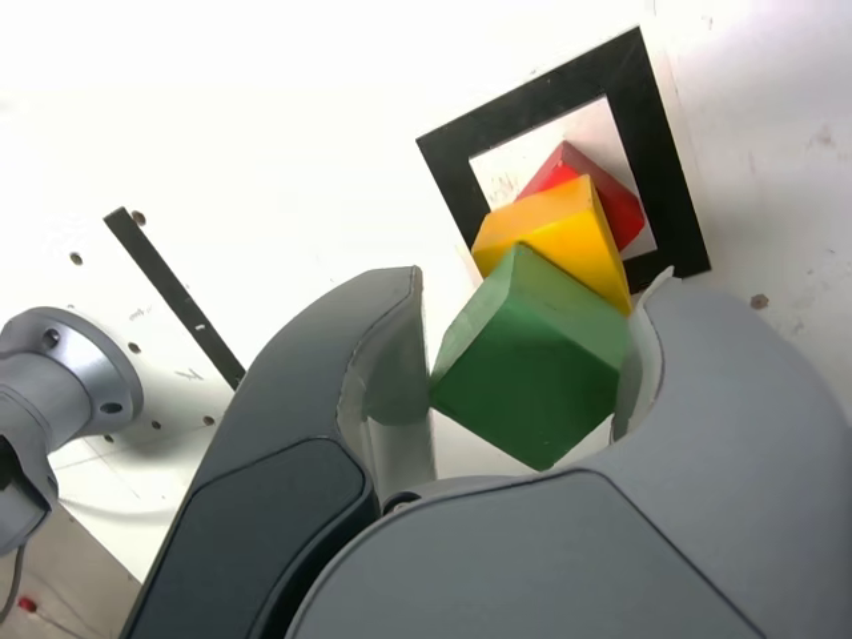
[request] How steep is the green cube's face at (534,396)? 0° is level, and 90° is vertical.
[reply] 9 degrees
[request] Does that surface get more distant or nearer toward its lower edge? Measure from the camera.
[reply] more distant
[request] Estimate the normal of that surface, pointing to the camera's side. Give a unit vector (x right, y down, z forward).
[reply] x=-0.21, y=0.36, z=-0.91
